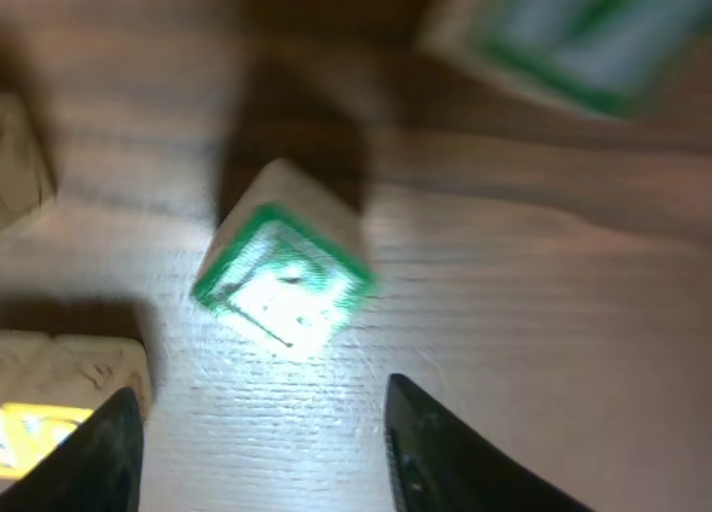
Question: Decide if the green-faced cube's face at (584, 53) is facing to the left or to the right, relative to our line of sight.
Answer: Right.

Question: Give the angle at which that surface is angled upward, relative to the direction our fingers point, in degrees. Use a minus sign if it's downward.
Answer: -2

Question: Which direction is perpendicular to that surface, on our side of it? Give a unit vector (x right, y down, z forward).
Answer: x=0.08, y=0.45, z=-0.89

